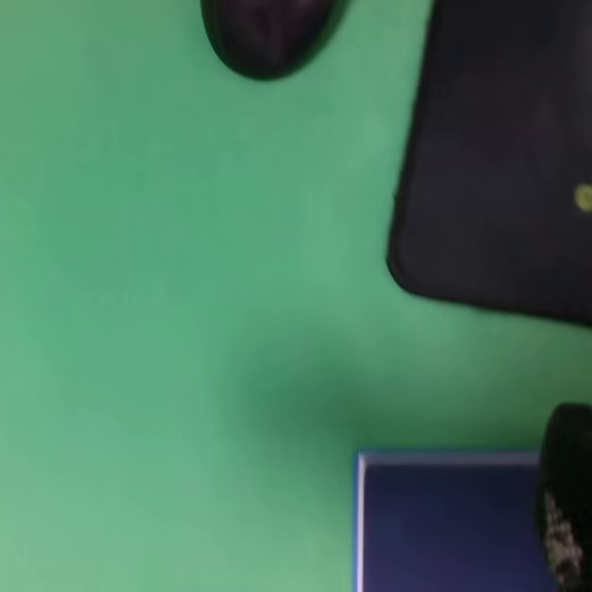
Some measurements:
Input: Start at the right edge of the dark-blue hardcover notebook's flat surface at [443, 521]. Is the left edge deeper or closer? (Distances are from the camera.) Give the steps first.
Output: Normal (right, down, forward): x=0.14, y=0.18, z=-0.97
Result: closer
